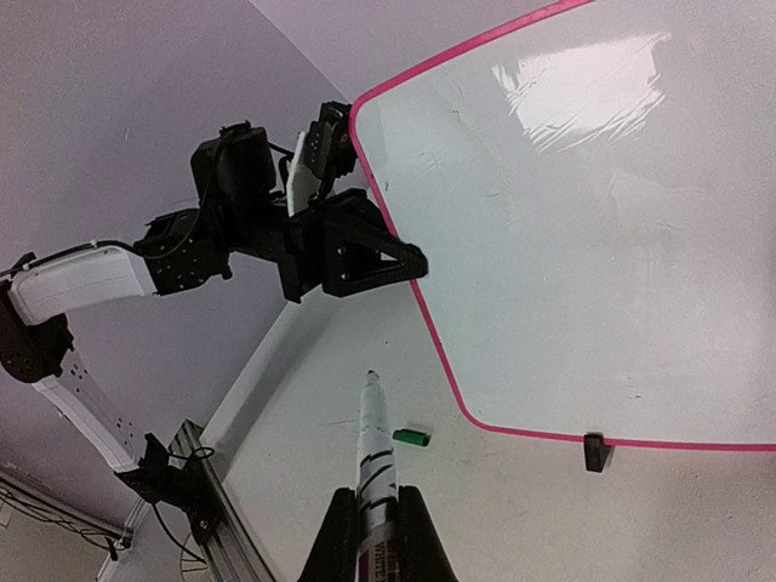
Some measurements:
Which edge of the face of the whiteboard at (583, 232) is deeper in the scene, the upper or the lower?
the lower edge
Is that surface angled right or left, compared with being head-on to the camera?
left
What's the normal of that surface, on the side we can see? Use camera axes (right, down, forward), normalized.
(-0.59, 0.54, -0.60)
